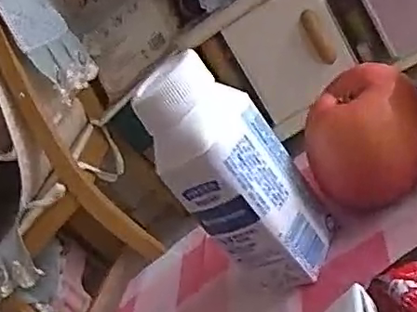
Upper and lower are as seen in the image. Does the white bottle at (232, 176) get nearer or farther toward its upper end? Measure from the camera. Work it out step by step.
Ends: upper (158, 69); lower (314, 281)
Axis, lower to upper (right, down, forward): [-0.61, -0.76, -0.23]
Result: nearer
